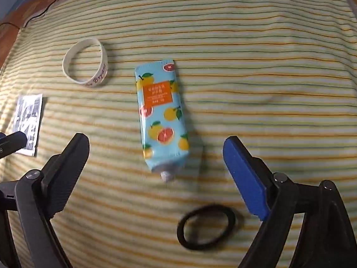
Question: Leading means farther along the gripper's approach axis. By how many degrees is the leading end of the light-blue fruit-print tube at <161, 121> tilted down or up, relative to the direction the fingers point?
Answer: 40 degrees up.

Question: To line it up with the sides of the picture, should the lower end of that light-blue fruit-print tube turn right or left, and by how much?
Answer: Turn it 9 degrees left.

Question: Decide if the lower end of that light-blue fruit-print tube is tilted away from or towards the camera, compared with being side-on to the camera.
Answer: Towards.

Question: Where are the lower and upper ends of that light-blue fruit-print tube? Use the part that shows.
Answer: <170, 180> and <151, 61>

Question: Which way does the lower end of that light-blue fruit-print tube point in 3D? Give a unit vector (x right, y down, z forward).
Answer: x=0.19, y=0.93, z=-0.32

